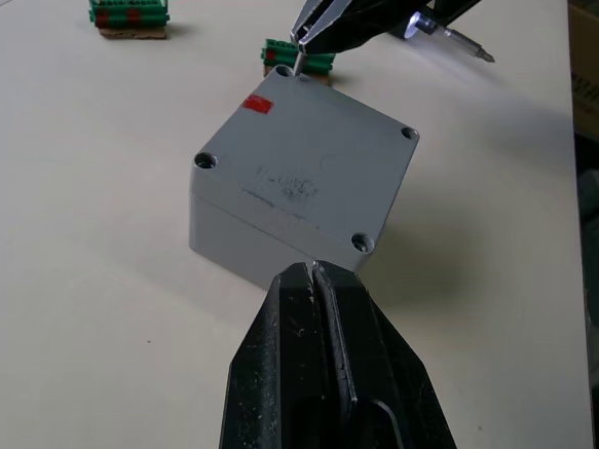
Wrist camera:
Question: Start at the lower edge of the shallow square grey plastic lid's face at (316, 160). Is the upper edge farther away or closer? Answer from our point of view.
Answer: Farther away

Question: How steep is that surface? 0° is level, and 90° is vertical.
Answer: 1 degree

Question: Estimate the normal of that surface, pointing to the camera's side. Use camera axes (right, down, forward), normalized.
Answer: [0.24, -0.56, -0.79]

